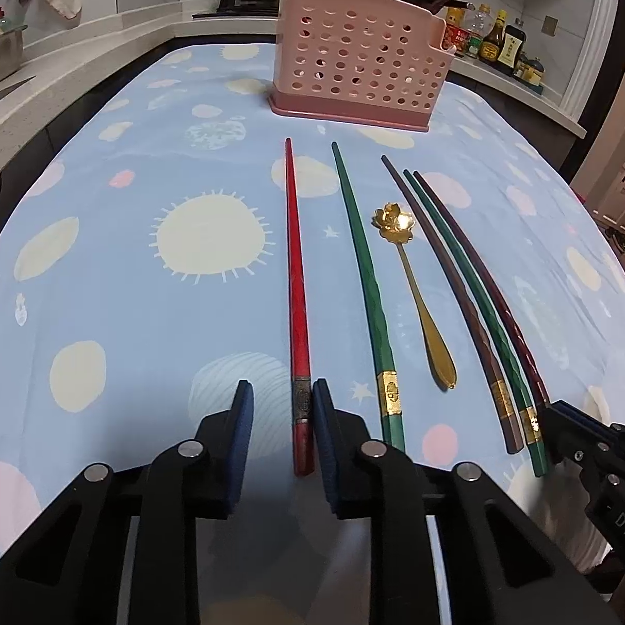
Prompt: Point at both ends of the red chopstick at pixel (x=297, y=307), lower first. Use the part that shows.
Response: (x=304, y=476) and (x=287, y=138)

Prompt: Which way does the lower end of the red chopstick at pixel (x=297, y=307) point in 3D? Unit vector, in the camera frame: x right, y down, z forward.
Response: x=0.07, y=0.85, z=-0.52

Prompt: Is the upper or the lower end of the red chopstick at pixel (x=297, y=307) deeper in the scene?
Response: Upper.

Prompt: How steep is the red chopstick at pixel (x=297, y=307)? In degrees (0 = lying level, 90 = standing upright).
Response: 1 degree.

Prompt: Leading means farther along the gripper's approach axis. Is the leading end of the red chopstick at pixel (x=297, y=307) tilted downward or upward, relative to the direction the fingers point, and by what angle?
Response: 42 degrees up.

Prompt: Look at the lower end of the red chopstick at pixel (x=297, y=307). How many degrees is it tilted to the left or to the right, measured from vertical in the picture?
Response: 3 degrees right.

